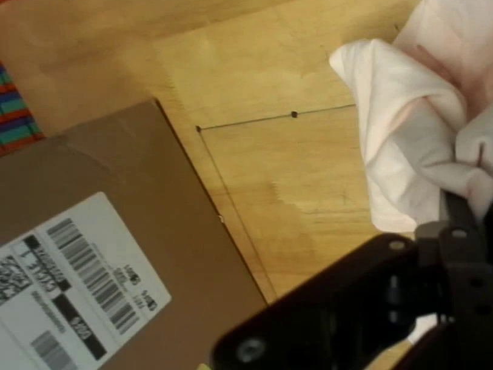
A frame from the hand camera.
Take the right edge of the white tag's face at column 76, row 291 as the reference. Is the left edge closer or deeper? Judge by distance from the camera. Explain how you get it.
Normal (right, down, forward): [0.68, -0.20, -0.70]
Result: closer
